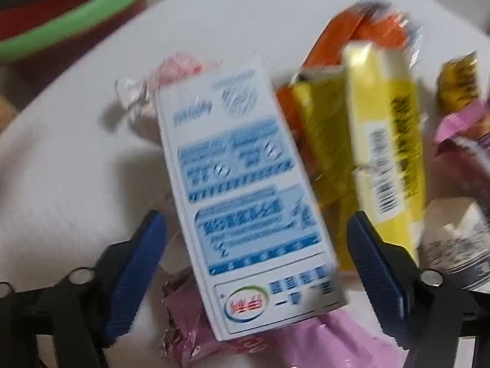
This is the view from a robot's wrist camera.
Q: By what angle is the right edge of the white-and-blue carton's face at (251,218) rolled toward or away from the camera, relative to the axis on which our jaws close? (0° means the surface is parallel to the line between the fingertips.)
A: 3° toward.
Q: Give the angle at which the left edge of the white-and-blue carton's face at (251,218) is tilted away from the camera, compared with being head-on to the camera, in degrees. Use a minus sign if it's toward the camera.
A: 4
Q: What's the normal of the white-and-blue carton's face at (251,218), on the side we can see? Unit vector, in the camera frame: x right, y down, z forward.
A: x=-0.09, y=-0.20, z=-0.98
